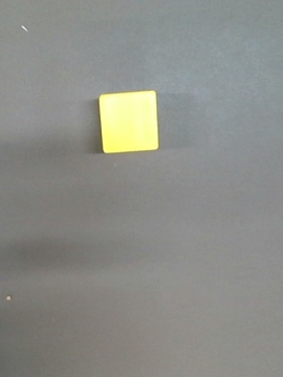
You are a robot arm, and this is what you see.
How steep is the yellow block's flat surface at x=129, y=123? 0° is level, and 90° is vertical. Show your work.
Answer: Normal (right, down, forward): x=0.01, y=0.18, z=-0.98
Up: x=0.04, y=0.16, z=-0.99
Result: 2 degrees.
